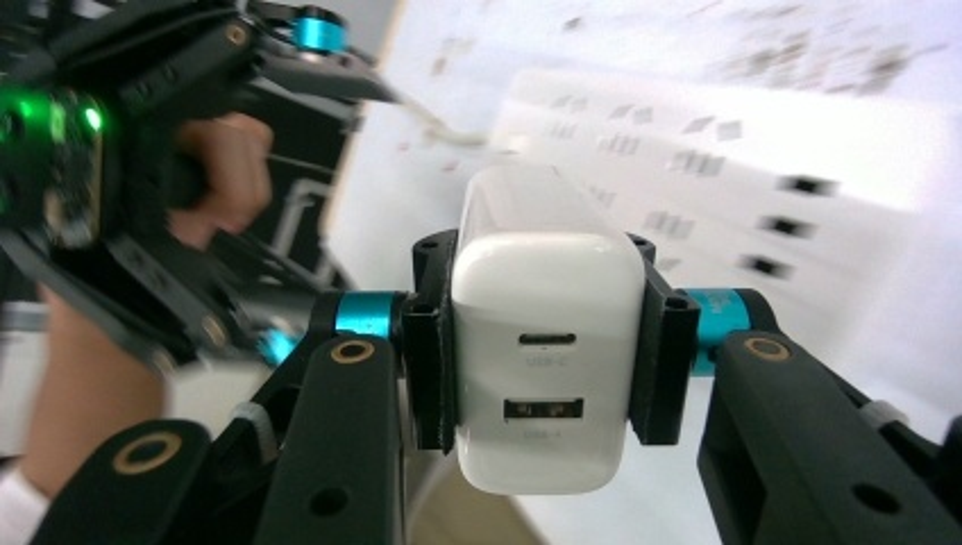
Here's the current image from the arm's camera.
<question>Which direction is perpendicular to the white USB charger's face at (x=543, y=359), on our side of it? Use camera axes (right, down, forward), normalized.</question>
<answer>(-0.01, 0.33, -0.95)</answer>
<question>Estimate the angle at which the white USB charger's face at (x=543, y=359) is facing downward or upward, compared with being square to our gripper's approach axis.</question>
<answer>Downward by 2°</answer>
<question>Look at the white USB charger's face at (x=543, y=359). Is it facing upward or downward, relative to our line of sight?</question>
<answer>Downward</answer>
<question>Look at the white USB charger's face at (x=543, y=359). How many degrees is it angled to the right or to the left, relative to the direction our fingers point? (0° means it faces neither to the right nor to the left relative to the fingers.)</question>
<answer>To the left by 1°</answer>
